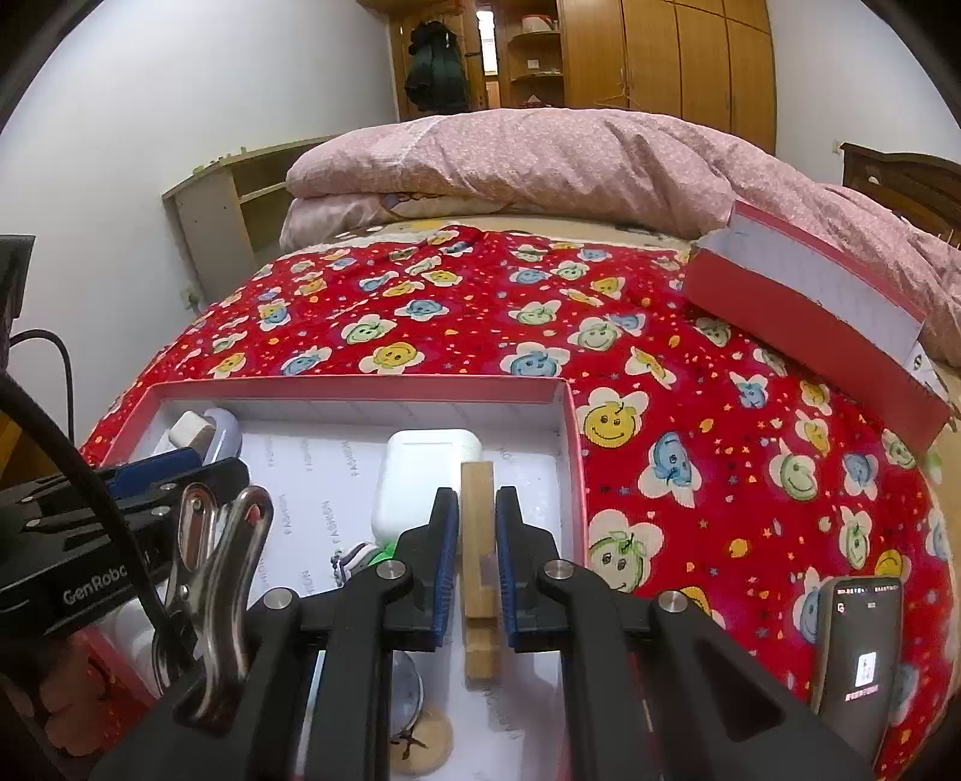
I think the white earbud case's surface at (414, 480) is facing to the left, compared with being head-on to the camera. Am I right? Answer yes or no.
yes
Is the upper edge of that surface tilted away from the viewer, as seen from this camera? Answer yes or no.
yes
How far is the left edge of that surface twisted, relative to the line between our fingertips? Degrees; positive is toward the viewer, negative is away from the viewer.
-6
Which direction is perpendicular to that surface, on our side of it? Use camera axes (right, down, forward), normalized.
x=-0.11, y=-0.68, z=-0.73
